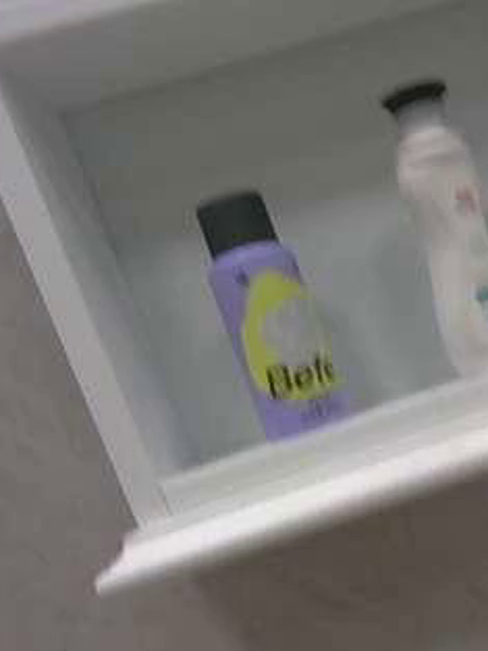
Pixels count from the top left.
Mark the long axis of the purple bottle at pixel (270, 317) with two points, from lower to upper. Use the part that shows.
(309, 430) and (228, 195)

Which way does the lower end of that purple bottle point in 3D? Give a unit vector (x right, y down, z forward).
x=0.30, y=0.95, z=-0.01

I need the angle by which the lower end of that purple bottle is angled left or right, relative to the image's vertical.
right by 19 degrees

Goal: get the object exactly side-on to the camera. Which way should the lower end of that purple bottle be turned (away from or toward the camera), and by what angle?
turn it away from the camera by 1 degree

